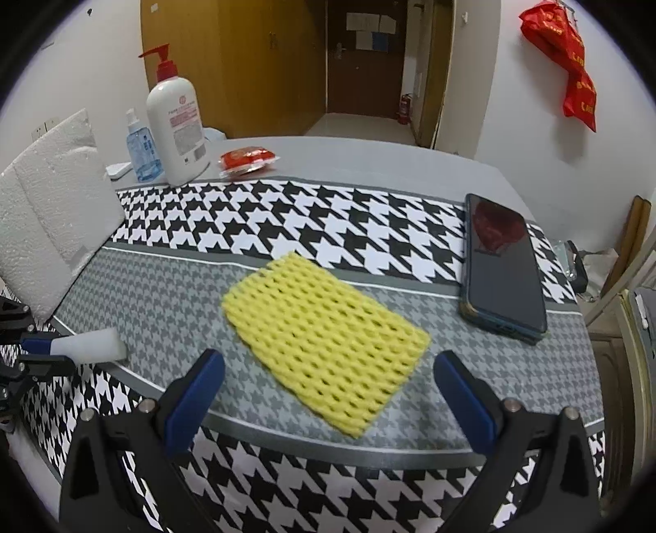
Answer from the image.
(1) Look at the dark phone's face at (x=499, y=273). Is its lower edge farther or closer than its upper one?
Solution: Closer
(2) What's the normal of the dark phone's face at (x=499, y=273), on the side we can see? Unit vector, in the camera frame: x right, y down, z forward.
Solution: [-0.01, -0.66, -0.75]
